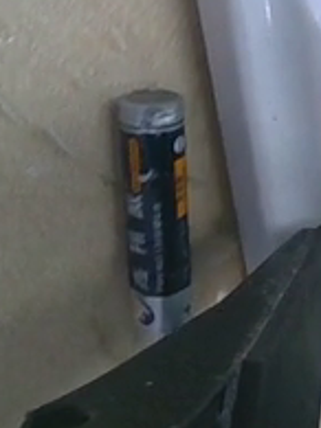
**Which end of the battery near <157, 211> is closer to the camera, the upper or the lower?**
the upper end

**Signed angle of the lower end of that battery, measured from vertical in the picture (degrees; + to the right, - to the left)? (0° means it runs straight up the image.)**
3

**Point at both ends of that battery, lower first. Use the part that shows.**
<163, 336> and <151, 88>

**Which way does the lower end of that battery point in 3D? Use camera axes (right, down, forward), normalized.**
(0.06, 0.90, 0.43)

